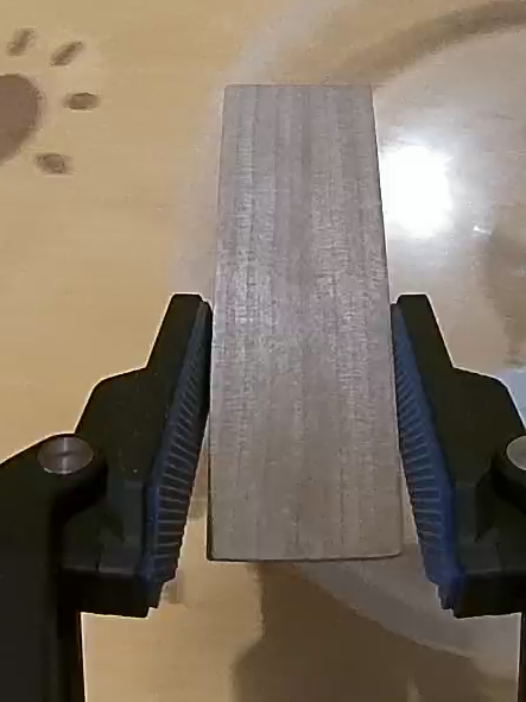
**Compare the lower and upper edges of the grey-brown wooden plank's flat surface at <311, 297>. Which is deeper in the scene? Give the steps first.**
Normal (right, down, forward): (-0.05, -0.34, -0.94)
Result: upper

